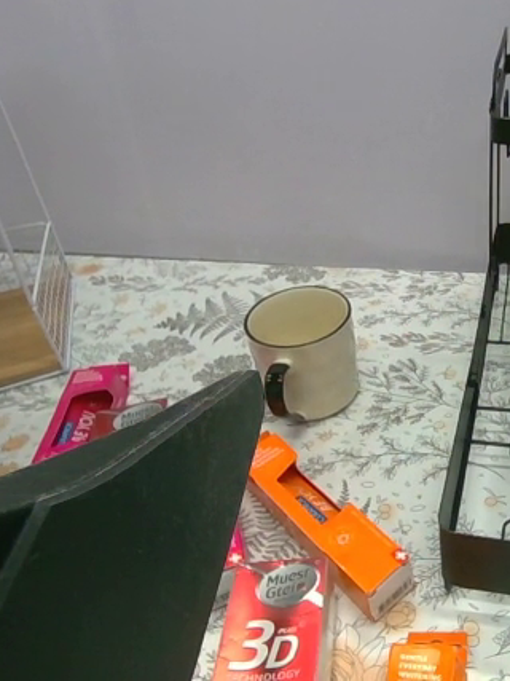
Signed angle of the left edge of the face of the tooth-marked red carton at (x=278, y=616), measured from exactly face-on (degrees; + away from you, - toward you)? 14
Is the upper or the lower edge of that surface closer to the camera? lower
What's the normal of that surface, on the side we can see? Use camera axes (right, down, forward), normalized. x=-0.21, y=-0.80, z=-0.56
